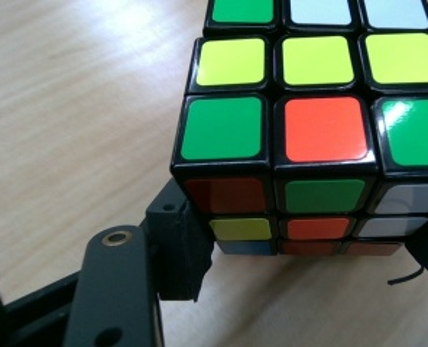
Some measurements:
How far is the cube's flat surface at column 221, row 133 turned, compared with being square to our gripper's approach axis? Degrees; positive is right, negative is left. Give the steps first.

Normal (right, down, forward): (-0.21, -0.42, -0.88)
Fingers: (0.18, -0.30, 0.94)
Result: -3

